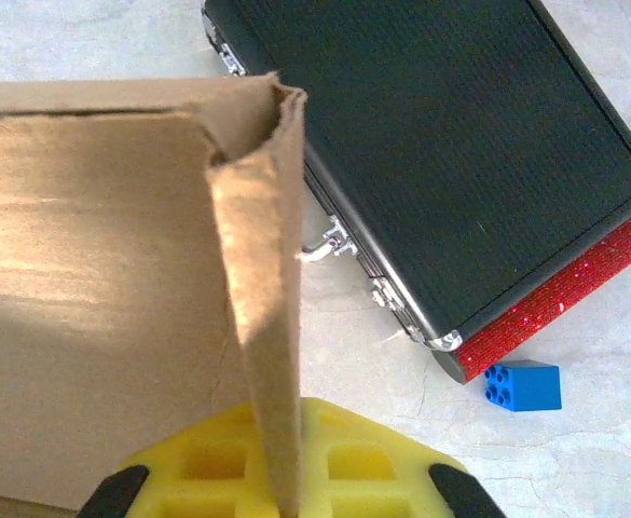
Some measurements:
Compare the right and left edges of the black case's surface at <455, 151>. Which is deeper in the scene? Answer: right
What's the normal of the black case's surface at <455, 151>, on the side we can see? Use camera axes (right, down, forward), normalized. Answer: x=0.17, y=-0.06, z=-0.98
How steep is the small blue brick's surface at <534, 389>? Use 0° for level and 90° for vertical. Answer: 2 degrees
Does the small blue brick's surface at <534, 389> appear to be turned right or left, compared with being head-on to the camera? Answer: right
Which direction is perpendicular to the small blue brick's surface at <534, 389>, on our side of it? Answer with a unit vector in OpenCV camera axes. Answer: x=0.17, y=-0.10, z=-0.98
